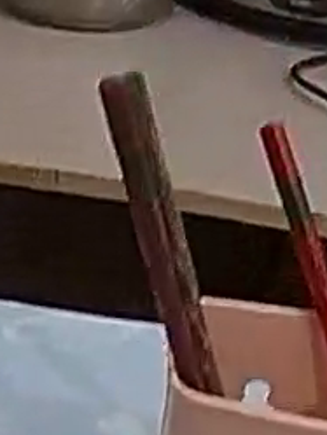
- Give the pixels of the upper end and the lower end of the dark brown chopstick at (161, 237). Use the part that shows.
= (121, 75) and (202, 400)
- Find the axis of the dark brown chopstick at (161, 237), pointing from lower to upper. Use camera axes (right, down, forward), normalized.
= [-0.21, -0.85, -0.49]
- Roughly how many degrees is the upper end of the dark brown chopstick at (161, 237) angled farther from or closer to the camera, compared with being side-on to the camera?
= 31 deg closer to the camera.
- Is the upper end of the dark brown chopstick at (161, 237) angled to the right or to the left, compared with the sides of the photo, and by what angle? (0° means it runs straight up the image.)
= 14 deg to the left.
